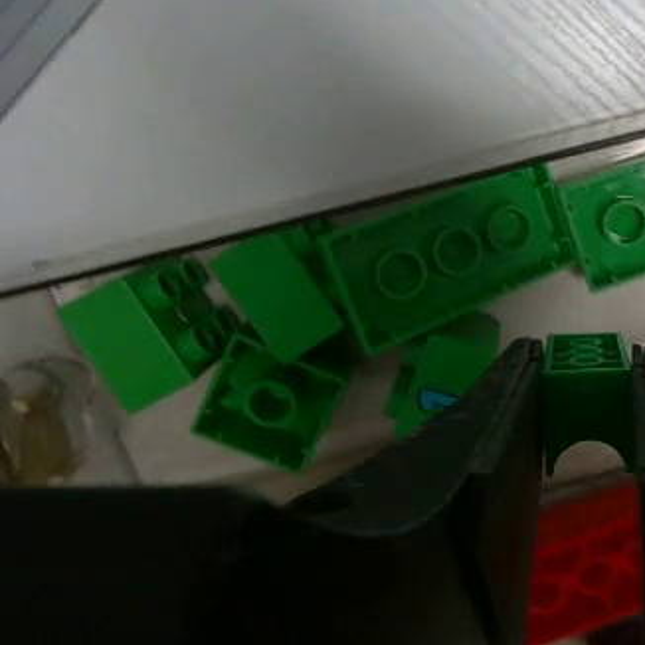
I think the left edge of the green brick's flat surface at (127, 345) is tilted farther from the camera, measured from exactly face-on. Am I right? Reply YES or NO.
YES
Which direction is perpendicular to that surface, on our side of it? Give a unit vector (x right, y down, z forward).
x=-0.20, y=0.26, z=-0.95
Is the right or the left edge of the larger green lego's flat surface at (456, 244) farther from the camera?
right
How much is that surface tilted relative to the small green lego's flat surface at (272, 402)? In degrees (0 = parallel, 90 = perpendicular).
22°
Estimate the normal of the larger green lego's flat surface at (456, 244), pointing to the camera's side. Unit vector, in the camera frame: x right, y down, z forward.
x=0.11, y=0.09, z=-0.99
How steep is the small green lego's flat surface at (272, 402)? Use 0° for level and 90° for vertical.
5°
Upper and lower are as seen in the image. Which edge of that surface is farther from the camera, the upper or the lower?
lower
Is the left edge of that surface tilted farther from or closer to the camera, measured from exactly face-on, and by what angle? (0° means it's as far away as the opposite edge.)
farther by 13°
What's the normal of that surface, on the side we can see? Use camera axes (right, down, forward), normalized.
x=-0.16, y=0.36, z=-0.92
